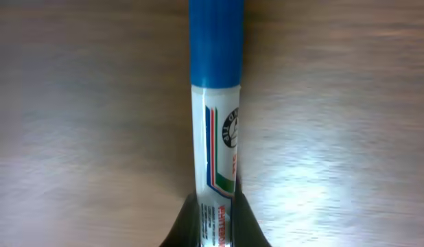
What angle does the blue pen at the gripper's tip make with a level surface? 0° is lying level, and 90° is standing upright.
7 degrees
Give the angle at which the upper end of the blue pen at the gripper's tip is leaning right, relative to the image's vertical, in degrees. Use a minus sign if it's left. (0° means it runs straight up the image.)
1
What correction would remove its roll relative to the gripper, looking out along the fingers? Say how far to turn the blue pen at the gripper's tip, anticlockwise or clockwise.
0 degrees
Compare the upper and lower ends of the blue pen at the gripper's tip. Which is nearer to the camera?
the upper end
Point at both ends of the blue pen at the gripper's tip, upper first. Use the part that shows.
(x=216, y=0) and (x=214, y=246)
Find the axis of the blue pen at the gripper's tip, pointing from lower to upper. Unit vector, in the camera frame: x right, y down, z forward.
x=0.01, y=-0.96, z=-0.29
